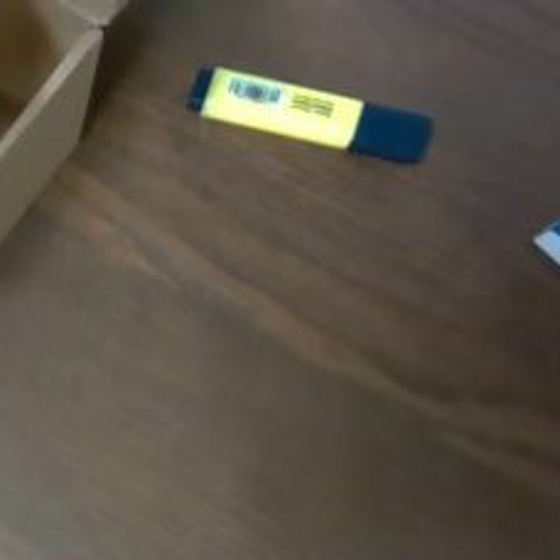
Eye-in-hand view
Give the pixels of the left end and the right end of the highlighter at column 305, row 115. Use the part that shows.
column 192, row 88 and column 429, row 144
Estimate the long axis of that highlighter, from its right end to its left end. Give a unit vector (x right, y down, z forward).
x=-0.93, y=-0.32, z=-0.17
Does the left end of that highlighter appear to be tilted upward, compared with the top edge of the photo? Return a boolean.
True
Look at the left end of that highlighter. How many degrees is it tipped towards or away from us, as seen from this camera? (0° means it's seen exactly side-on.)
8° towards us
